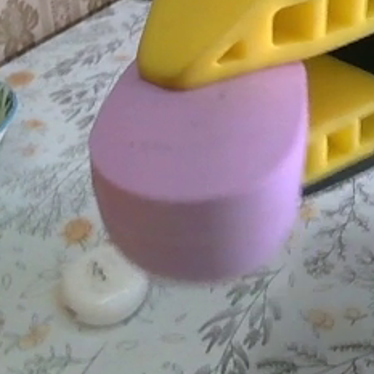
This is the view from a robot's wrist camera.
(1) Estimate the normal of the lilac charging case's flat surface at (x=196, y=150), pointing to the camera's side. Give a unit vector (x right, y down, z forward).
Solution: [-0.06, -0.67, -0.74]
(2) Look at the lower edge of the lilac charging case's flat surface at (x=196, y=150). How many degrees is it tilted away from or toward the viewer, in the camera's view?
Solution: 45° toward
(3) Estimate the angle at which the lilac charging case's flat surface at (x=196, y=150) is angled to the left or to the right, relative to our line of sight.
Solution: 4° left
